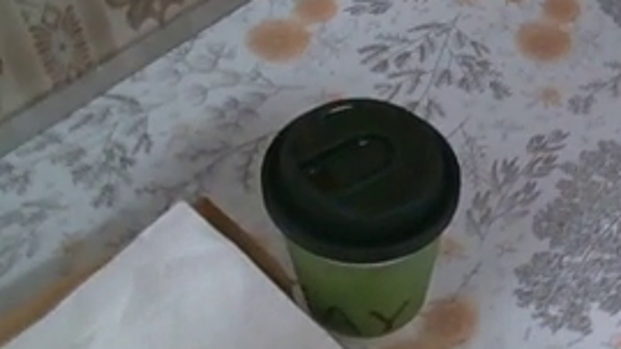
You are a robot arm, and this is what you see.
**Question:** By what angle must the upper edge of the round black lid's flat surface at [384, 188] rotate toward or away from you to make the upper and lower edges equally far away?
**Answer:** Turn it toward me by 37 deg.

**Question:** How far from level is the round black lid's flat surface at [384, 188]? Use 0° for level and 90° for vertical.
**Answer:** 2 deg.

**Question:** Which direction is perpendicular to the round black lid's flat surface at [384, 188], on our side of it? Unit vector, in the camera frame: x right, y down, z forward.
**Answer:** (-0.03, -0.62, -0.79)

